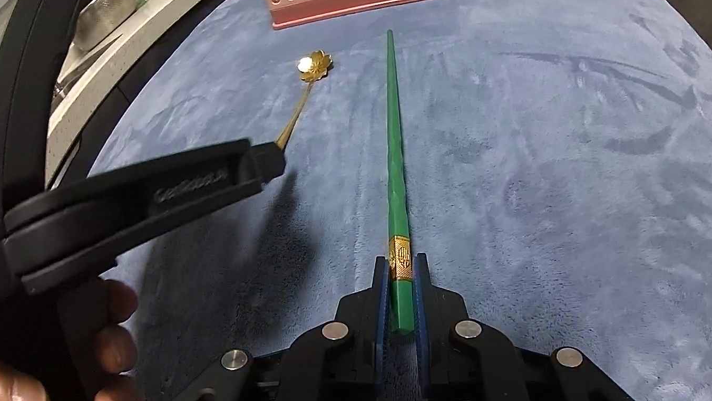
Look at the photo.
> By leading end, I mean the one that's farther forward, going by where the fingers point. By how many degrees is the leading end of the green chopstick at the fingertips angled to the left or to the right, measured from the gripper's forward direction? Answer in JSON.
{"direction": "left", "degrees": 3}
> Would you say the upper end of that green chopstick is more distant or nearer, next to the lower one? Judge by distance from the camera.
more distant
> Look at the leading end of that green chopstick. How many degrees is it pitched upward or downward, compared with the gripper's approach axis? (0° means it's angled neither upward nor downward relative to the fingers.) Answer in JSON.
{"direction": "up", "degrees": 36}
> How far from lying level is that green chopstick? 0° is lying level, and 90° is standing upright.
5°
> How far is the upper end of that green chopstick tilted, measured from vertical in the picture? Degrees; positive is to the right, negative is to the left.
-3
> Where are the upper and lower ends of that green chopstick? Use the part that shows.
389,30 and 404,333
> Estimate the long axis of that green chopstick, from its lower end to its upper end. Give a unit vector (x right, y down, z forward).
[0.04, -0.80, 0.60]
